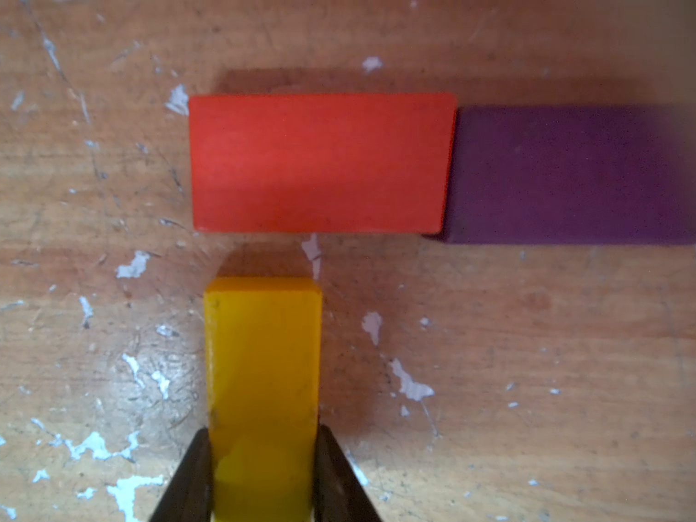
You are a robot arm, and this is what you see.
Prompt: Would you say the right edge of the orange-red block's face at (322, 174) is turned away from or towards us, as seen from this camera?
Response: away

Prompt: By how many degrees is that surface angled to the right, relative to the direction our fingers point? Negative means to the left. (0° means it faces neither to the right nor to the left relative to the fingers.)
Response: 0

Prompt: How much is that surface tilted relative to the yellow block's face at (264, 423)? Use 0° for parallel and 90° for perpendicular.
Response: 3°

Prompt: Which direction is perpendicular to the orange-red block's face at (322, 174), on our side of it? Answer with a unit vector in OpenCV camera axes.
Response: [0.25, 0.19, -0.95]

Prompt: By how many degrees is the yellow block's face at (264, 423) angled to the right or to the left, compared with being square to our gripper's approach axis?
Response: 0°

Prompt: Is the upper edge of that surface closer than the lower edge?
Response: yes

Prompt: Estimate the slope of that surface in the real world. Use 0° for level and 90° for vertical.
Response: 3°

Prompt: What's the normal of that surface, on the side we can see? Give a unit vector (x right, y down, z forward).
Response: [0.25, 0.13, -0.96]

